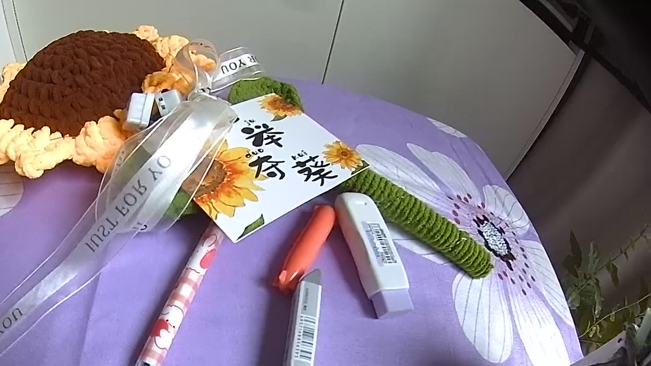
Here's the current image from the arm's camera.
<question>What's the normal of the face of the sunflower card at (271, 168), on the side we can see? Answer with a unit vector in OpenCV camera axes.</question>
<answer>[0.34, -0.66, -0.67]</answer>
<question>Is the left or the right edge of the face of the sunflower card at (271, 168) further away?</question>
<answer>the right edge</answer>
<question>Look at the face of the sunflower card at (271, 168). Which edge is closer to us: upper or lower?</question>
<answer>the lower edge</answer>
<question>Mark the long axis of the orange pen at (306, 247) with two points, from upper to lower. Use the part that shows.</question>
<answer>(330, 205) and (282, 290)</answer>
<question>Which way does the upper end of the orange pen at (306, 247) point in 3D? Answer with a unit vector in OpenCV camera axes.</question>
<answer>[0.33, -0.52, 0.79]</answer>
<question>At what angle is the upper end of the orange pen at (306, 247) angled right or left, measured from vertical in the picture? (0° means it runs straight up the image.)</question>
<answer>30° right</answer>
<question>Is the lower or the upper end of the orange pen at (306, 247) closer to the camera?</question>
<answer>the lower end</answer>
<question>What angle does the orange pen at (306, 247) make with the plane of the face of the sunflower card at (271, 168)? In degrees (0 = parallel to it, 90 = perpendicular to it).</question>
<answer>4°</answer>
